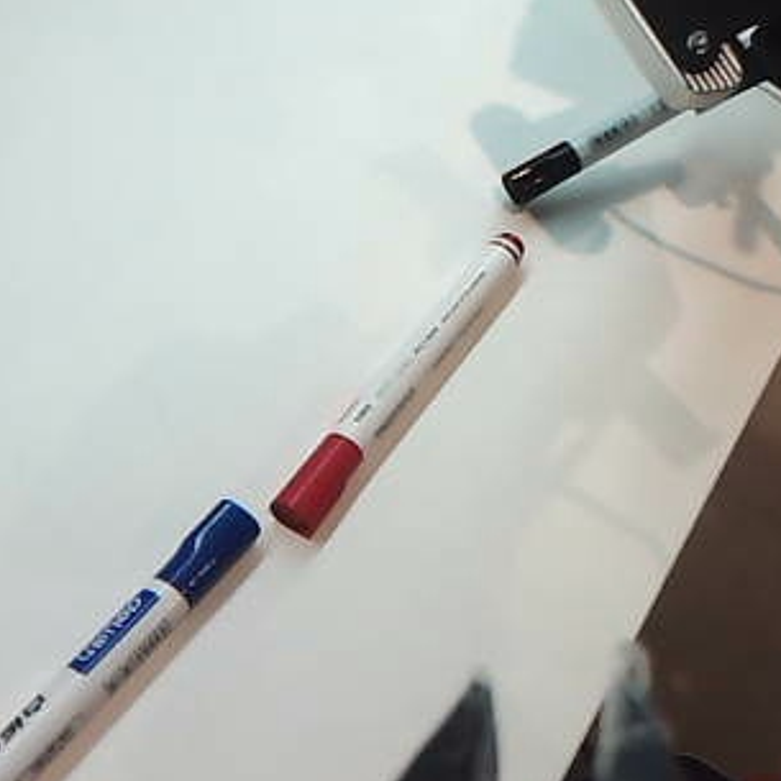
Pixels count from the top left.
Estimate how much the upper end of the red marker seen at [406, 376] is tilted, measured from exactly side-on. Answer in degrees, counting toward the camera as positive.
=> -31
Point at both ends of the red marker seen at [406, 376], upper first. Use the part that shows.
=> [521, 240] and [281, 522]
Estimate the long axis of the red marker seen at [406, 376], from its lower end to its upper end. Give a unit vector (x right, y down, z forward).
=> (0.56, -0.67, 0.49)
